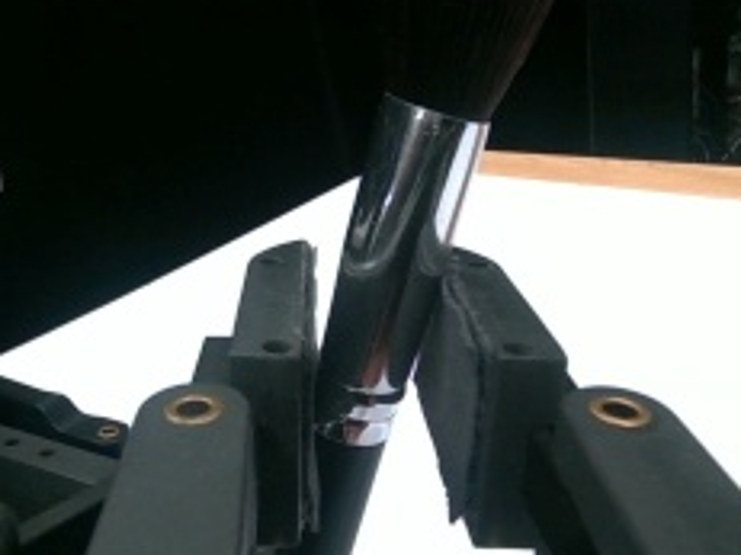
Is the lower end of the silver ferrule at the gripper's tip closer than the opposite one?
No
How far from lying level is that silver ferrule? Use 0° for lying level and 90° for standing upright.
63°
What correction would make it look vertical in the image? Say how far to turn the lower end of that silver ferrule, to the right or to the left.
Turn it right by 16°
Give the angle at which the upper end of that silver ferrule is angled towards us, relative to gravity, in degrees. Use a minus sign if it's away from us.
-6
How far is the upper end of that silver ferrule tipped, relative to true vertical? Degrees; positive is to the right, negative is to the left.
27
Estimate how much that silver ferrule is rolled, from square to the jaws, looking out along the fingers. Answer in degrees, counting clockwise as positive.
13
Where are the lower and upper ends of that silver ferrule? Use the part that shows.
<343, 442> and <438, 108>
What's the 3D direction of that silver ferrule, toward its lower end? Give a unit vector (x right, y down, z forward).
x=-0.25, y=0.92, z=0.30
